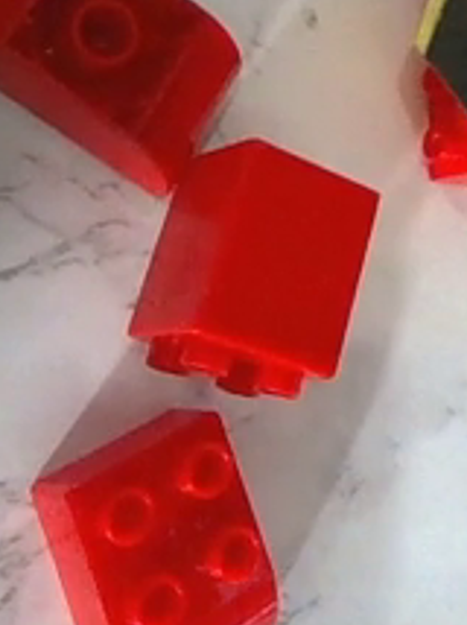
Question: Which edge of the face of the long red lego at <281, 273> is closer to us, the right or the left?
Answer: left

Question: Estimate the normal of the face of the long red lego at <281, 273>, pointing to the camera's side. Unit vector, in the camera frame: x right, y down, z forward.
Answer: [0.44, -0.03, -0.90]

